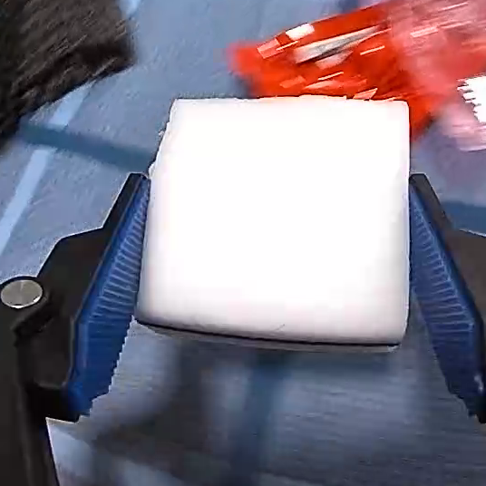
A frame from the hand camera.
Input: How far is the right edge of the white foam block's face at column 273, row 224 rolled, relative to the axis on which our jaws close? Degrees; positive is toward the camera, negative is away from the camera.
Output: 4
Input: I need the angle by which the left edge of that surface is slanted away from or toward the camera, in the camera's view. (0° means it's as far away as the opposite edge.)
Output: 4° away
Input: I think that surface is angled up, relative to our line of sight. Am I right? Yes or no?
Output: yes
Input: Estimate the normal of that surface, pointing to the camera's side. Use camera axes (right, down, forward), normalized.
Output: (-0.12, -0.29, -0.95)
